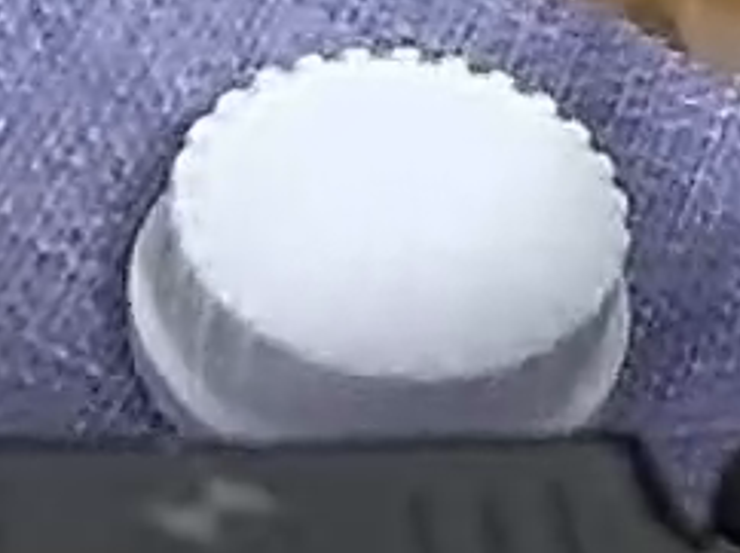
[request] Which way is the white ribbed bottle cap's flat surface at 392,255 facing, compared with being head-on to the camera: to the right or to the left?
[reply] Right
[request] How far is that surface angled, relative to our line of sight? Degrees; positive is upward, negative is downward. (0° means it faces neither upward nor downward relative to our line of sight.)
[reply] 37
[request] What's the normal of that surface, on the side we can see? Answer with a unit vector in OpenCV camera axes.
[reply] x=0.18, y=-0.59, z=-0.79
